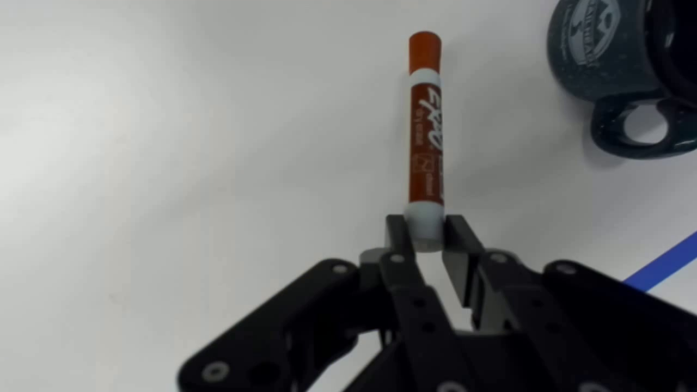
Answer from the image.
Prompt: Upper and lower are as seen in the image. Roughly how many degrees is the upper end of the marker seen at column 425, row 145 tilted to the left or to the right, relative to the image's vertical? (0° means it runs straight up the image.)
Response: 0 degrees

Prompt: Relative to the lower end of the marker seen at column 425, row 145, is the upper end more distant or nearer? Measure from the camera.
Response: more distant

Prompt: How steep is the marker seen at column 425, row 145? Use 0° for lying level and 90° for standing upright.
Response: 34 degrees

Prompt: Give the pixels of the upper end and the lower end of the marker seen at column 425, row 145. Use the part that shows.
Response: column 424, row 31 and column 426, row 251

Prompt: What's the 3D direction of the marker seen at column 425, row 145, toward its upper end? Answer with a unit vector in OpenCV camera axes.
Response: (0.06, -0.93, 0.37)

